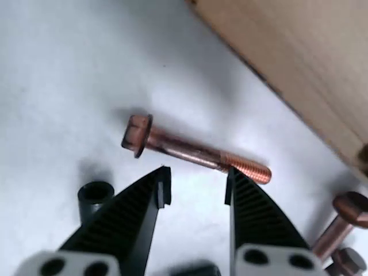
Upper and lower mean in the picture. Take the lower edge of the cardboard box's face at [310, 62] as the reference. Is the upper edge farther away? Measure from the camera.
no
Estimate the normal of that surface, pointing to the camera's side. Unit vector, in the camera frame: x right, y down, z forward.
[0.02, 0.38, -0.93]
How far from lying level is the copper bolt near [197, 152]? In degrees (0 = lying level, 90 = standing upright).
4 deg
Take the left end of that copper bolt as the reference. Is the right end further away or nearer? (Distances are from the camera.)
further away
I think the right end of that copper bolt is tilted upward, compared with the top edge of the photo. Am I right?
no
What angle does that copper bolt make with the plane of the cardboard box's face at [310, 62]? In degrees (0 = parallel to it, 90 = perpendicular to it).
3 deg
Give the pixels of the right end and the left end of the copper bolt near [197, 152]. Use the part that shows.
[272, 175] and [125, 130]
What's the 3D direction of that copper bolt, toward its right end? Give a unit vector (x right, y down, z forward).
[0.93, 0.30, 0.20]
